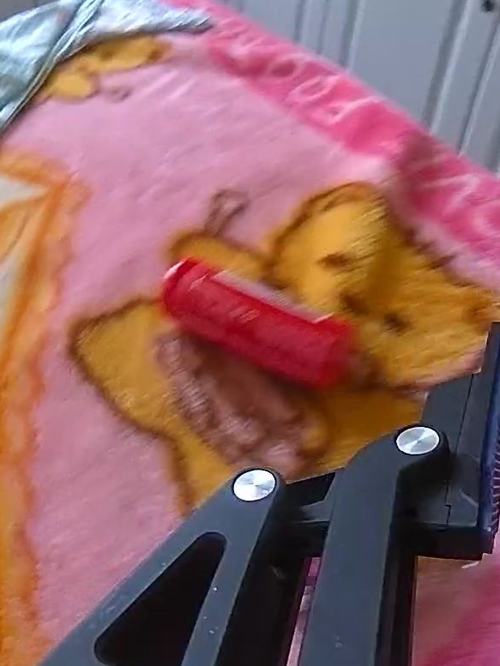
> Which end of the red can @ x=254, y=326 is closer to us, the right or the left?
Right
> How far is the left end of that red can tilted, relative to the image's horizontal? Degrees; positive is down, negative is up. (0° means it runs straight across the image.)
-27
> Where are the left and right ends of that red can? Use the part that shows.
x=164, y=277 and x=348, y=369
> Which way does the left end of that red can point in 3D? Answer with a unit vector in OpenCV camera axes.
x=-0.85, y=-0.39, z=0.36
